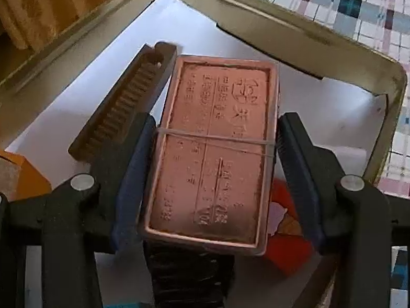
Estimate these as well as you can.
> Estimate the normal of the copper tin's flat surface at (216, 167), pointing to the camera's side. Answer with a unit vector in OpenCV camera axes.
x=-0.07, y=-0.27, z=-0.96
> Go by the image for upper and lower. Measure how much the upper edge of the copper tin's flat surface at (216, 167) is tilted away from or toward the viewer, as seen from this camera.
Away from the viewer by 13°
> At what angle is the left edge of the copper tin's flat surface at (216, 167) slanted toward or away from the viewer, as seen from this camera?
Away from the viewer by 2°
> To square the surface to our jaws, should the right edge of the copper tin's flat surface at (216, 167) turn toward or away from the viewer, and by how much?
Turn it away from the viewer by 3°
